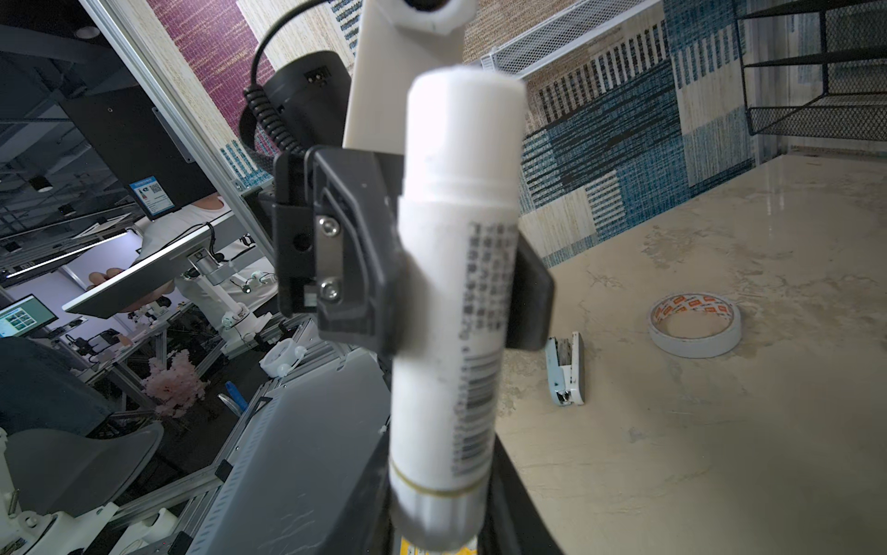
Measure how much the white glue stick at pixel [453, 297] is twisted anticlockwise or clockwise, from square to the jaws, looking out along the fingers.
4° clockwise
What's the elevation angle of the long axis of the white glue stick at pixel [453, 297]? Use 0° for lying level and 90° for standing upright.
57°
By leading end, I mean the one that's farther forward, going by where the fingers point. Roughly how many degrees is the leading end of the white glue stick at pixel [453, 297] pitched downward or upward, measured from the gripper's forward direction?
72° upward
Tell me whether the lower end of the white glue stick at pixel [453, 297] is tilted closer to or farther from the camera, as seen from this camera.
farther from the camera
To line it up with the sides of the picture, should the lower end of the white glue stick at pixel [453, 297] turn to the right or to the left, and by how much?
turn it 4° to the right
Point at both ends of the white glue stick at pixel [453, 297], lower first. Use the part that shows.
[437, 551] and [467, 67]
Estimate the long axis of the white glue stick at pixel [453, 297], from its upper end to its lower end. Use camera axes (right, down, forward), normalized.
(-0.06, 0.98, 0.17)
